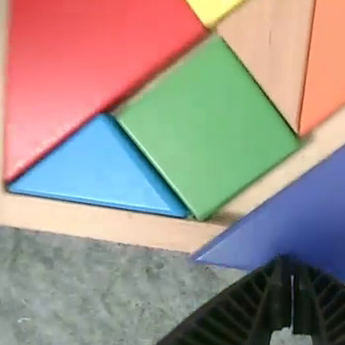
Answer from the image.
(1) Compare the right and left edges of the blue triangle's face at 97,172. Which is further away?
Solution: left
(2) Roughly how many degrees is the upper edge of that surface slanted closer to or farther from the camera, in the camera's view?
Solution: 8 deg closer
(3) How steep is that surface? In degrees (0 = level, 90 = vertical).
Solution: 2 deg
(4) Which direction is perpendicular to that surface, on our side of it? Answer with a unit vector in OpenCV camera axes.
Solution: [-0.30, 0.12, -0.95]
